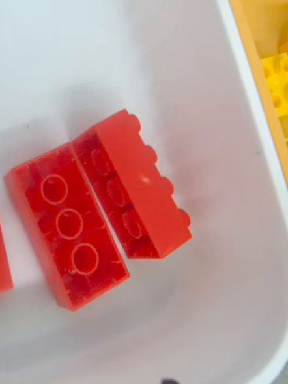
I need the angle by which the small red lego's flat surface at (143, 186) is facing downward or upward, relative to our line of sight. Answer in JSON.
{"direction": "up", "degrees": 10}
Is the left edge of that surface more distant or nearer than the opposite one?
nearer
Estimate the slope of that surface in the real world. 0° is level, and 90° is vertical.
1°
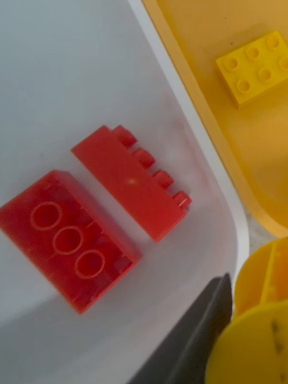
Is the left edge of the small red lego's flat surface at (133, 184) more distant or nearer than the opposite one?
more distant
